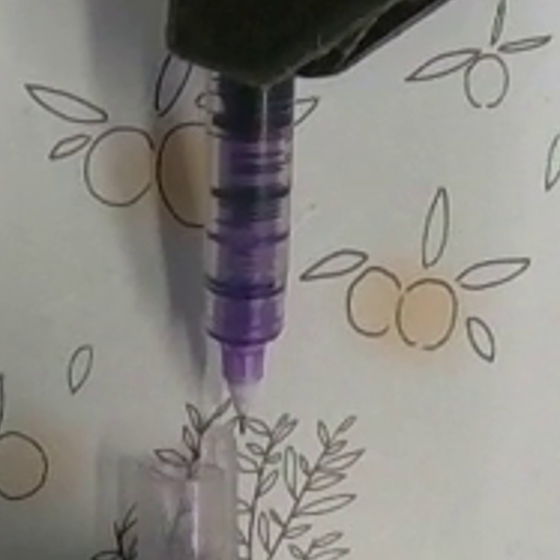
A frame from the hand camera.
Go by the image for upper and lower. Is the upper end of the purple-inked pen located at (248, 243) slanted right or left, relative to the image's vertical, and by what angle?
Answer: Right by 4 degrees
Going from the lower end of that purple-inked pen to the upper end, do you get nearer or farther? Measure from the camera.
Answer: Nearer
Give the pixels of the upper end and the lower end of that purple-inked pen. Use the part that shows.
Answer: (259, 78) and (238, 402)
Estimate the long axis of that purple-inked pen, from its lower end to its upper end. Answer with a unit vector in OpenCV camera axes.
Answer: x=0.07, y=-0.94, z=-0.34
